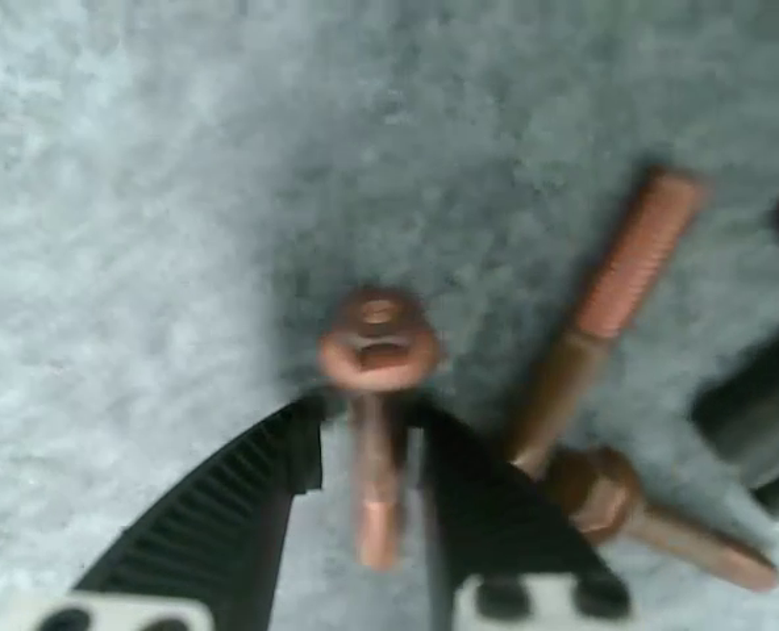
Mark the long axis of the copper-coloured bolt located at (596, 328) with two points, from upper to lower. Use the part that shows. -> (688, 177) and (512, 464)
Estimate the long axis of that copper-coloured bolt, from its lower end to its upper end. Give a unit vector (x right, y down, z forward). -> (0.32, -0.82, -0.47)
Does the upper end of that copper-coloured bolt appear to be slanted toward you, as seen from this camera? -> yep
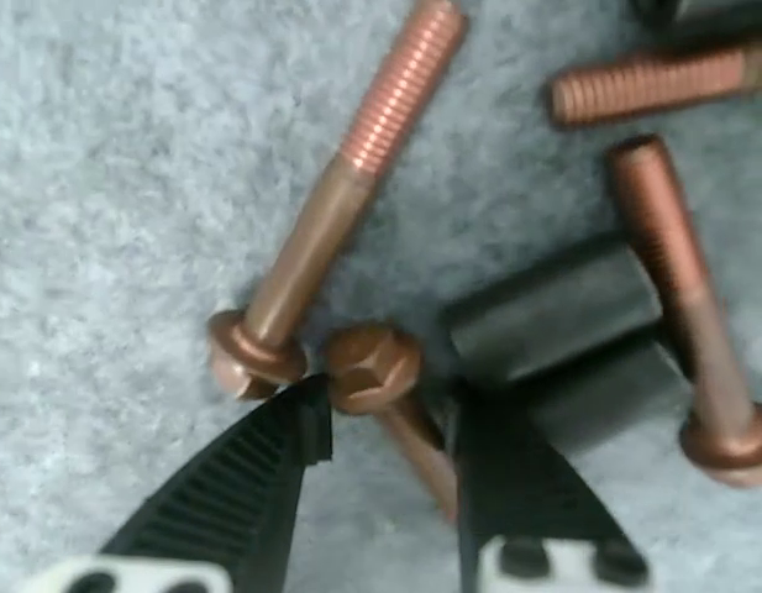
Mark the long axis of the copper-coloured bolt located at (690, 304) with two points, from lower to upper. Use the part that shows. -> (746, 486) and (638, 137)
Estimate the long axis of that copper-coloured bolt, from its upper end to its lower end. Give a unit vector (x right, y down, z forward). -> (0.45, 0.81, 0.37)
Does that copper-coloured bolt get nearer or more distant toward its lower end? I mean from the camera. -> more distant
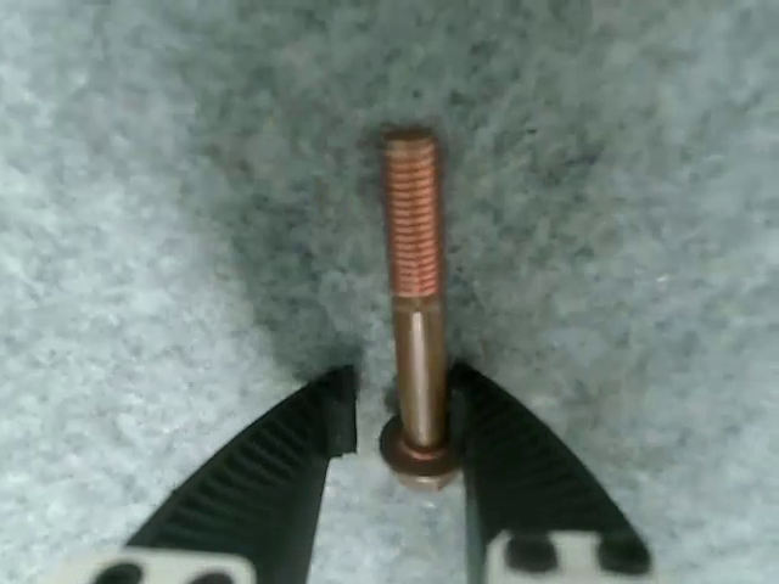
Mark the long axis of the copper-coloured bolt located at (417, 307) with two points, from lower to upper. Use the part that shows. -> (422, 489) and (413, 129)
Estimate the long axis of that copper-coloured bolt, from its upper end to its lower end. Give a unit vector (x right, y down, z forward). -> (0.05, 0.86, 0.51)
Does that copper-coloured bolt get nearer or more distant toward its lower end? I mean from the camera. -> more distant
